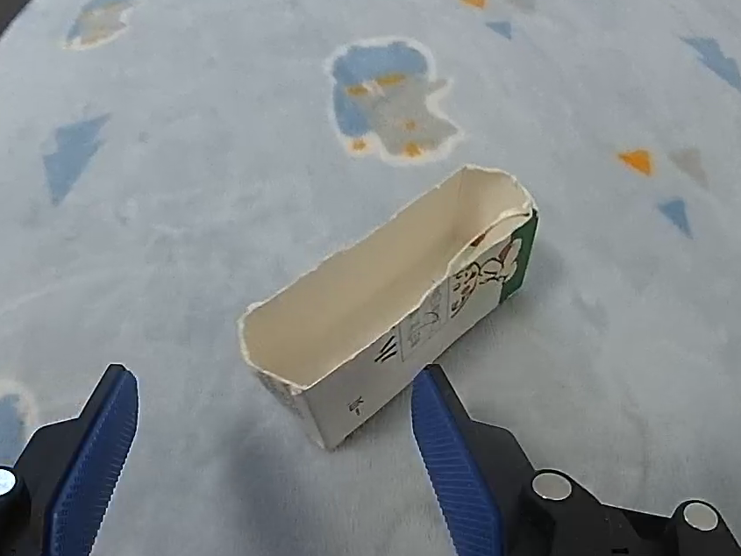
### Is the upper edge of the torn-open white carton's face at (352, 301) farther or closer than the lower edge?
farther

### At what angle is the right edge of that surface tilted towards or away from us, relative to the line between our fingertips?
towards us by 5 deg

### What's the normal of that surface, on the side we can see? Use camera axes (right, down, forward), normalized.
(0.07, -0.46, -0.88)

